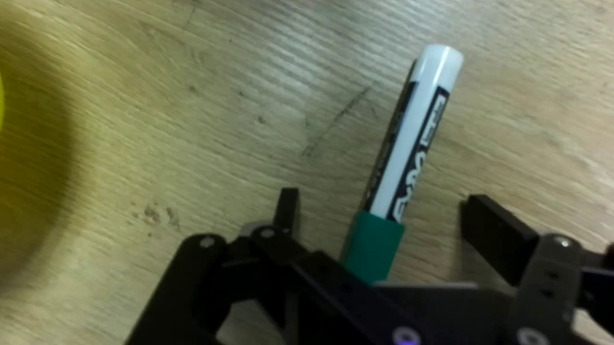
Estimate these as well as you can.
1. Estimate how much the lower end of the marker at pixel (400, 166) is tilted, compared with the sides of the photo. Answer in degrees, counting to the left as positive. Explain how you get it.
Ends: lower (361, 280); upper (442, 45)
Result: 19
